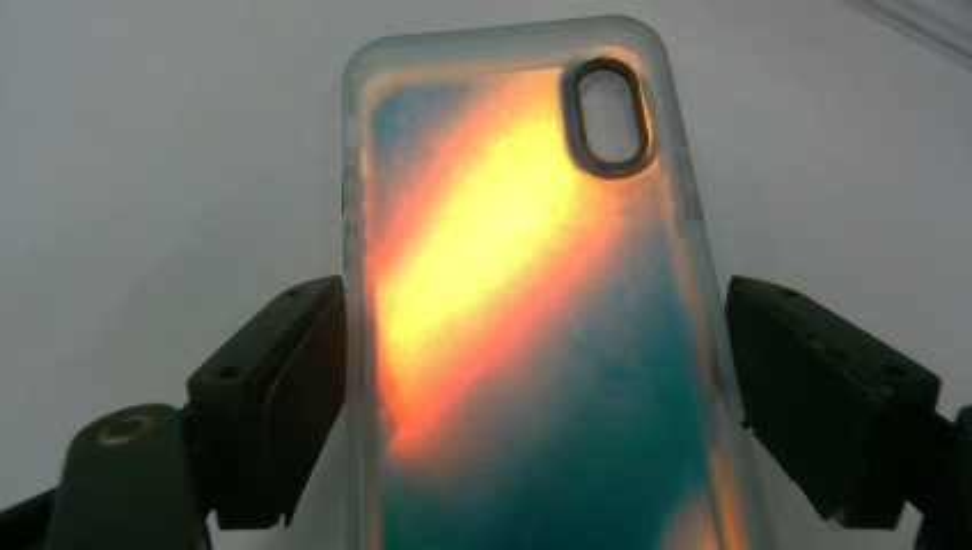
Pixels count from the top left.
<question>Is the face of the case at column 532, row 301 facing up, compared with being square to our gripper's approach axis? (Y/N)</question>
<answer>Y</answer>
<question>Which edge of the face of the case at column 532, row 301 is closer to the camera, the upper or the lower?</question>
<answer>the lower edge</answer>
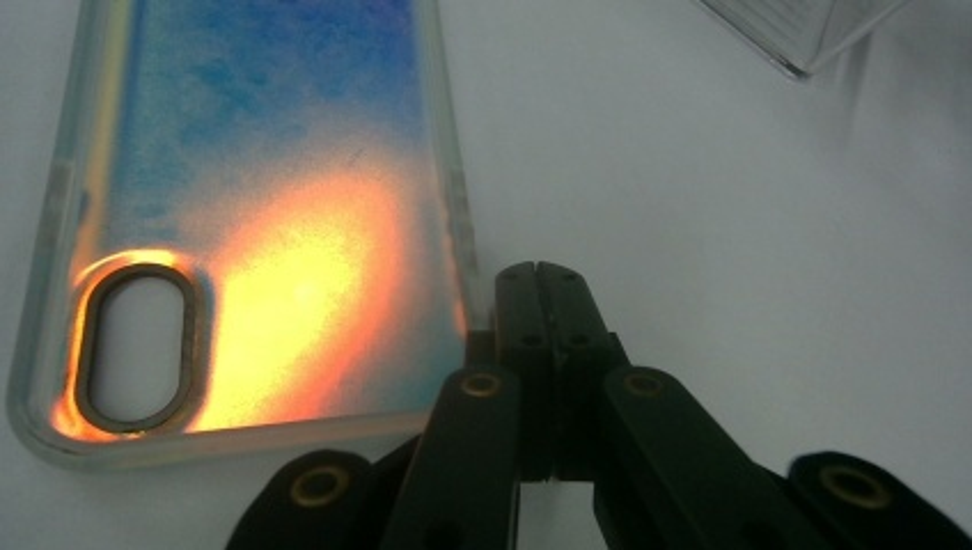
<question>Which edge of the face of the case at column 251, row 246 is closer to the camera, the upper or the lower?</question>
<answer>the lower edge</answer>
